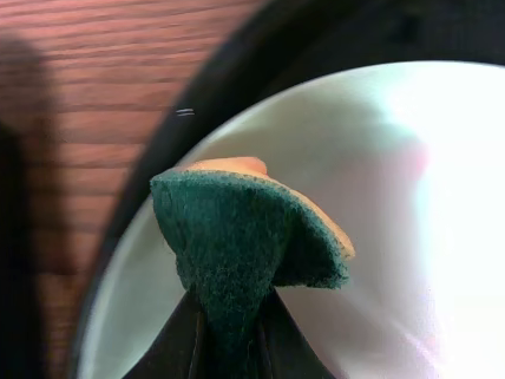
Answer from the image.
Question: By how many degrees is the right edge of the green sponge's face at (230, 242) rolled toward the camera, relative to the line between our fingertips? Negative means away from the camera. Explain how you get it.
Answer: Normal (right, down, forward): (0.02, -0.11, -0.99)
Line between the fingertips: (1.00, 0.01, 0.06)
Result: 2

